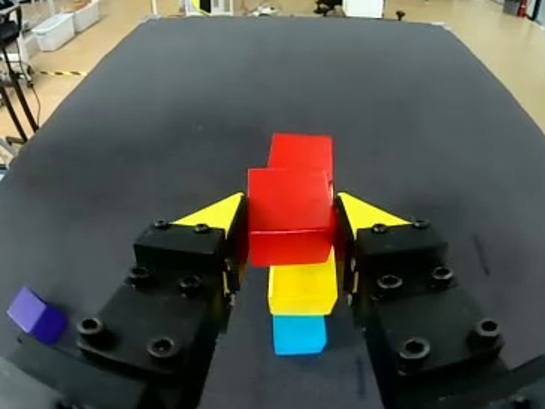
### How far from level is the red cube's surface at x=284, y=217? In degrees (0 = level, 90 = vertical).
3 degrees

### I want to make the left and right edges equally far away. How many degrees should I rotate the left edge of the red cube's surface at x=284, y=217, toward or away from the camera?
Turn it 3 degrees toward the camera

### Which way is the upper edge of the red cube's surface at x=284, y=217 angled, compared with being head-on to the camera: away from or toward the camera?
Away

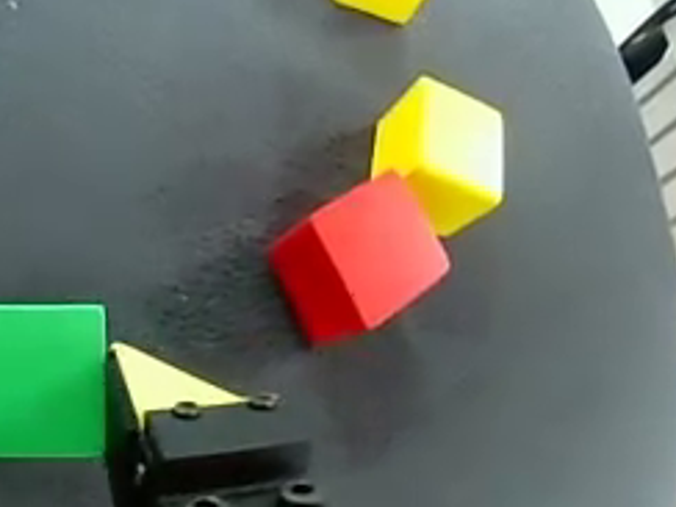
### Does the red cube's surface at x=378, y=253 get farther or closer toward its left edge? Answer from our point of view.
Closer

